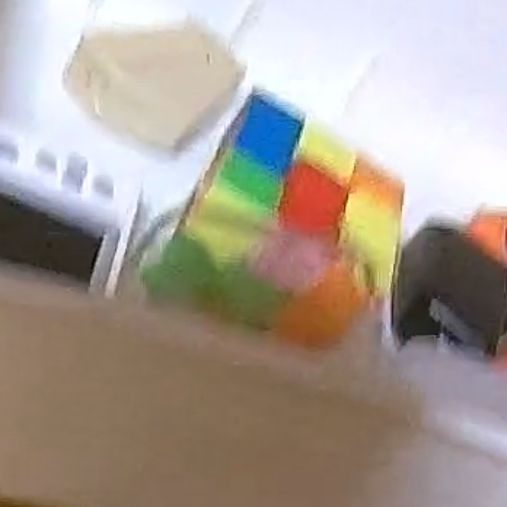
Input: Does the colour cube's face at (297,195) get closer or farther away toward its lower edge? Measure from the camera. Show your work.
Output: Normal (right, down, forward): (0.39, -0.62, -0.68)
Result: closer
